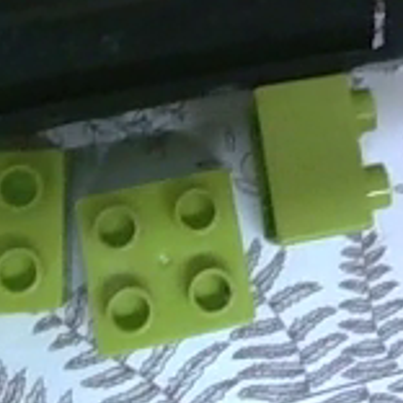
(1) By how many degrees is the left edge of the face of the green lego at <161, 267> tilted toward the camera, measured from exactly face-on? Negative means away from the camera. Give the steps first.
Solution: Normal (right, down, forward): [0.00, -0.05, -1.00]
Result: -2
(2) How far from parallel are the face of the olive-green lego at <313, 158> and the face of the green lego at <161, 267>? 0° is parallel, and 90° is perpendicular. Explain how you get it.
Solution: Normal (right, down, forward): [0.04, -0.04, -1.00]
Other normal: [0.00, -0.05, -1.00]
Result: 3 degrees
